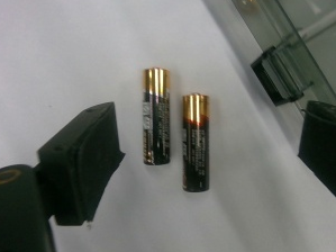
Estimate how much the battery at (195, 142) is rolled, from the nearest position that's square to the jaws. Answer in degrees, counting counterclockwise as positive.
0
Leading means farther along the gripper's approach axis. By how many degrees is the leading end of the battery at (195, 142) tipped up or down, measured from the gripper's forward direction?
74 deg up
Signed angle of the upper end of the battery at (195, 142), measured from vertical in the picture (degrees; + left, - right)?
-1
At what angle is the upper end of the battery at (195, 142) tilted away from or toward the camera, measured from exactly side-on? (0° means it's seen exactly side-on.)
7 deg toward
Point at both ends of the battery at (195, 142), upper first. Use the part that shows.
(196, 93) and (195, 191)
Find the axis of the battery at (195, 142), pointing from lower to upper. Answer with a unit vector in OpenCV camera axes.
(0.01, -1.00, -0.05)
